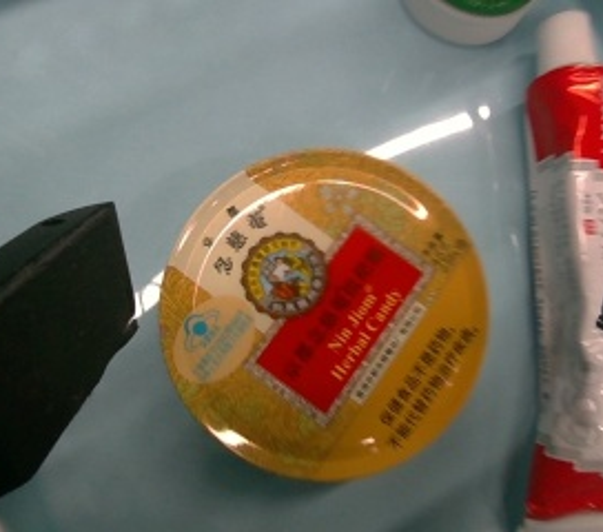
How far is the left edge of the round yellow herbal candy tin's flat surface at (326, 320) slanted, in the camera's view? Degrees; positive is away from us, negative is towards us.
-5
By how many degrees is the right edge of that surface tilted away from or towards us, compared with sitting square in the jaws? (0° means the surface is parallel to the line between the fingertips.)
away from us by 6 degrees
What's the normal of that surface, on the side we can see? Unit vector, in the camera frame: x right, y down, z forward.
x=0.03, y=-0.14, z=-0.99
